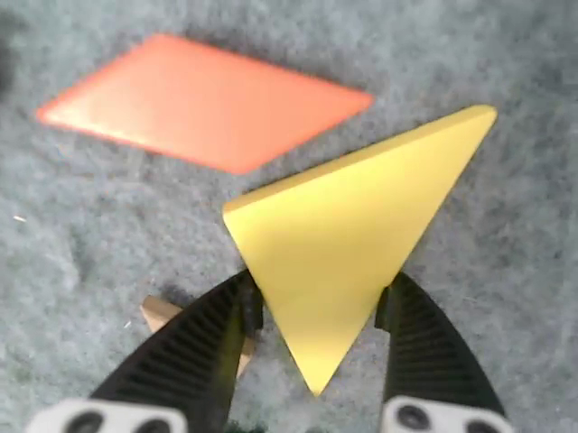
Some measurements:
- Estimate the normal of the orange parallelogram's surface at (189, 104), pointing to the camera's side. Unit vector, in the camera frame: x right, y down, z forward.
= (0.04, 0.41, -0.91)
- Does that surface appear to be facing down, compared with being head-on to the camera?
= Yes.
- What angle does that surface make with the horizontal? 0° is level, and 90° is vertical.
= 2 degrees.
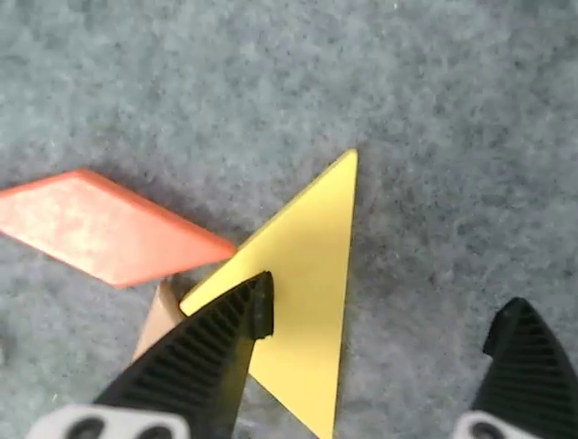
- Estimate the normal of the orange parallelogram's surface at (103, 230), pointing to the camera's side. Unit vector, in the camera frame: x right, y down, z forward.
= (0.06, 0.26, -0.96)
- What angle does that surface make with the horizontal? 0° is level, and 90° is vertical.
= 3 degrees.
